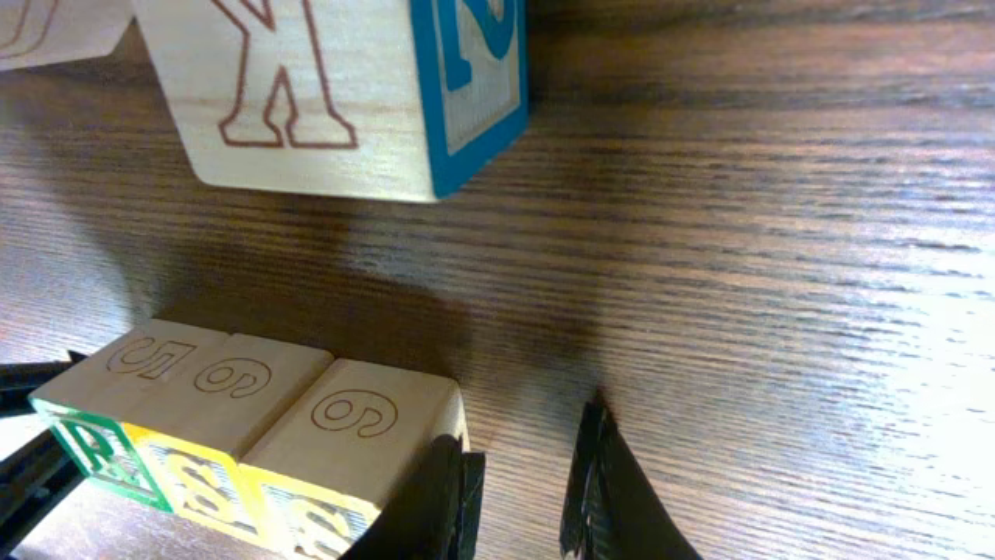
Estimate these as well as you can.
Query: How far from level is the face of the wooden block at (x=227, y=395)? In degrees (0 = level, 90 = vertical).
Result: 88°
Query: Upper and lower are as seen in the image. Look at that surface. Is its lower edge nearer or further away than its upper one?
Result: nearer
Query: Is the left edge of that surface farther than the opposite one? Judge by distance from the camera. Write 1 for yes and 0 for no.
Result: 1
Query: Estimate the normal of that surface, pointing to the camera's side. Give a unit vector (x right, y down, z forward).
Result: [-0.07, -0.85, -0.52]
